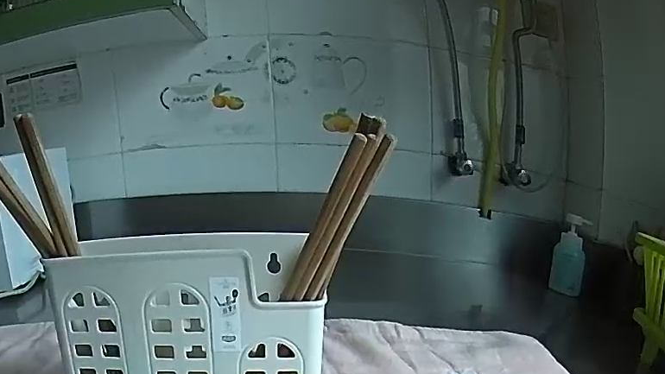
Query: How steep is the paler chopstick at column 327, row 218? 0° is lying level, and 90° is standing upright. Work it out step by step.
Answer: Ends: upper column 363, row 135; lower column 290, row 303
Axis, lower to upper (right, down, forward): x=0.35, y=-0.81, z=-0.48
Up: x=0.02, y=-1.00, z=-0.09
Result: 59 degrees.
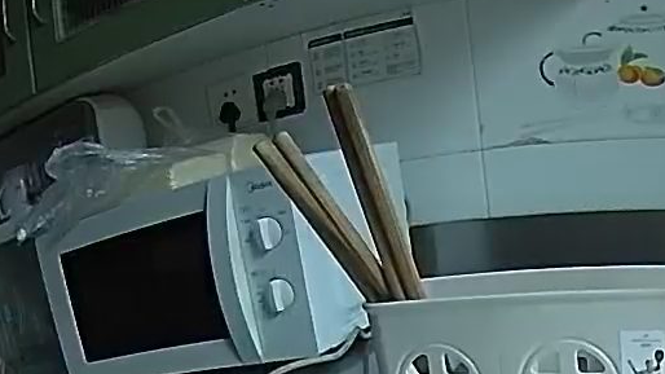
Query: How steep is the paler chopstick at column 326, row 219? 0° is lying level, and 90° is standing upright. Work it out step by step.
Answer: Ends: lower column 387, row 300; upper column 265, row 139
Axis, upper to lower (right, down, forward): x=0.58, y=0.79, z=-0.20
Up: x=-0.18, y=-0.98, z=-0.02
Result: 62 degrees.
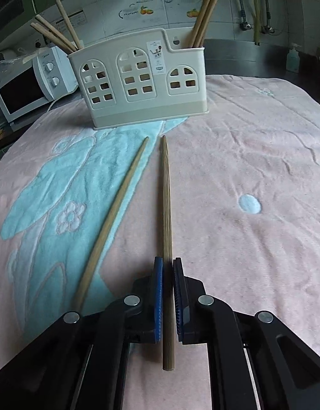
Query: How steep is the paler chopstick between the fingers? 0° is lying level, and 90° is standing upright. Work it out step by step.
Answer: Ends: lower column 169, row 370; upper column 164, row 135
Axis, upper to lower (right, down, forward): x=0.00, y=0.77, z=-0.64
Up: x=-0.18, y=-0.63, z=-0.76
Result: 0 degrees.
